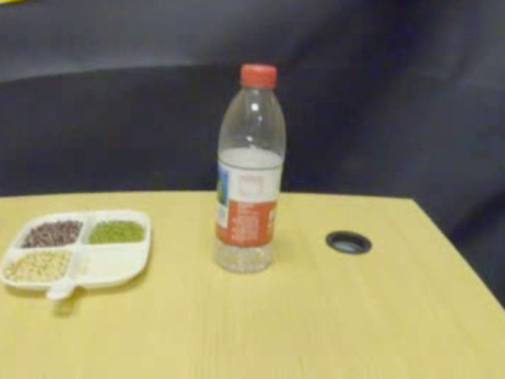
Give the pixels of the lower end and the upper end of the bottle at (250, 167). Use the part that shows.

(242, 272) and (258, 64)

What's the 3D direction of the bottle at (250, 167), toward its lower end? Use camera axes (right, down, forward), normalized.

[-0.06, 0.96, 0.28]

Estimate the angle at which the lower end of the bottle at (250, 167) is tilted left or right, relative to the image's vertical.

left by 4 degrees

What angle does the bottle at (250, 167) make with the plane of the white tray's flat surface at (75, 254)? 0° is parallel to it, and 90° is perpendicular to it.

84 degrees

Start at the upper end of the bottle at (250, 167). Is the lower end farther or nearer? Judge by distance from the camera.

farther

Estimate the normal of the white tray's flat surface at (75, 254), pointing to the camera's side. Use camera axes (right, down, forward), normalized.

[0.08, -0.92, -0.38]

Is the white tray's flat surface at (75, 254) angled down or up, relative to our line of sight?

up

